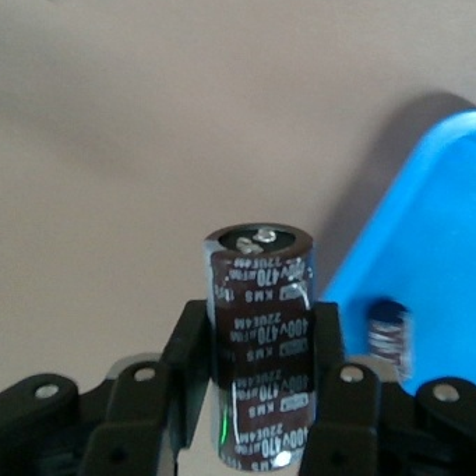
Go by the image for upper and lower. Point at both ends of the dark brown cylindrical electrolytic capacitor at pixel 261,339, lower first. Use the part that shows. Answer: 266,470 and 257,223
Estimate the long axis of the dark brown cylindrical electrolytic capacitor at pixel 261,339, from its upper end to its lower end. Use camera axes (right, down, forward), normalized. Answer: (0.05, 0.96, 0.27)
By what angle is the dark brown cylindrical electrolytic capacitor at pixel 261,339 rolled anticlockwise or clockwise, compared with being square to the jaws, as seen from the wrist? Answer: 0 deg
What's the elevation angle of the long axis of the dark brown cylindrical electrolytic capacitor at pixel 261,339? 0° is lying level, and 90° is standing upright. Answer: 11 deg
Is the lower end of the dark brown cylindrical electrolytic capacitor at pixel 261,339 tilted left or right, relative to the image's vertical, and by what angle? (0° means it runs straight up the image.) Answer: 2 deg right
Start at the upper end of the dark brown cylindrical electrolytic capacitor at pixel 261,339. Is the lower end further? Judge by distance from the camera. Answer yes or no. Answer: yes
